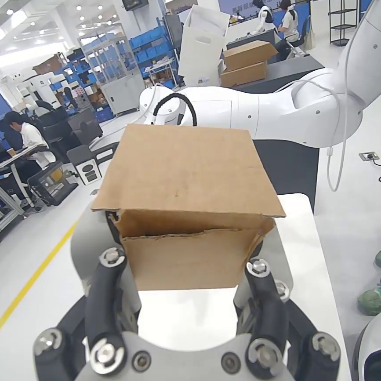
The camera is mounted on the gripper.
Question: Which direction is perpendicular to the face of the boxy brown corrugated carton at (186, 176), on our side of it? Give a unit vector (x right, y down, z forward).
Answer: x=0.06, y=-0.74, z=-0.67

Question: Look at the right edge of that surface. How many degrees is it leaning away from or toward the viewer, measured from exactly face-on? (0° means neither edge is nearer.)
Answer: 4 degrees away

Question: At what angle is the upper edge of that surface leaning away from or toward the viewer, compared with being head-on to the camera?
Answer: 52 degrees away

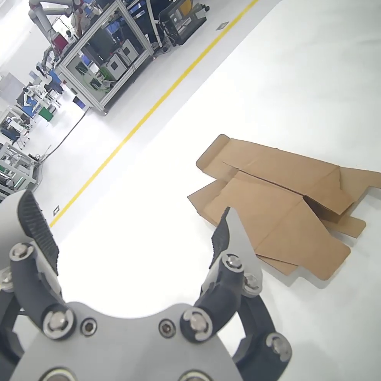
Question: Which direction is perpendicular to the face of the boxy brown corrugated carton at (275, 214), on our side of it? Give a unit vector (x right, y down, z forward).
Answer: x=-0.38, y=-0.51, z=-0.77

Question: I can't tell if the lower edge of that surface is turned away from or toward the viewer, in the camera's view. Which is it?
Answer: toward

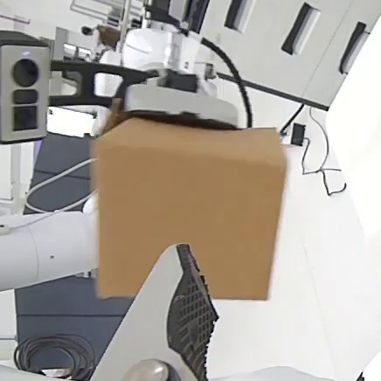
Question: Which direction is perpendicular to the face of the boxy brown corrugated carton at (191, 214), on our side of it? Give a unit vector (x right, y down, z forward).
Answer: x=-0.17, y=0.35, z=-0.92

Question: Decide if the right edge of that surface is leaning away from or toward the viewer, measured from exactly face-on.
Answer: toward

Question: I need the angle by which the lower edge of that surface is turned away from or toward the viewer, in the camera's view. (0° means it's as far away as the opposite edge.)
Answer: 24 degrees away

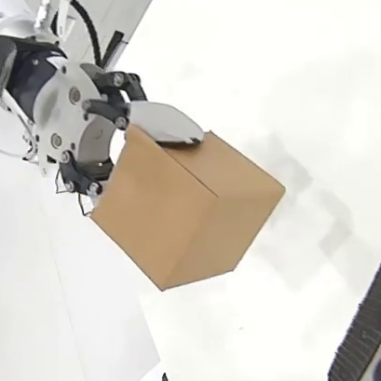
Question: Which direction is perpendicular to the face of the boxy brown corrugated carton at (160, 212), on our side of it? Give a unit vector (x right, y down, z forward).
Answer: x=-0.60, y=0.09, z=-0.80

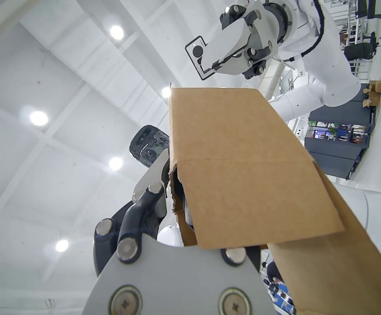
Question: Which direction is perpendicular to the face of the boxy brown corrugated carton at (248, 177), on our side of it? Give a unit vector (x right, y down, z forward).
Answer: x=0.04, y=-0.55, z=-0.83

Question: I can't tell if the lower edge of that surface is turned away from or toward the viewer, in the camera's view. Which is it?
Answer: toward

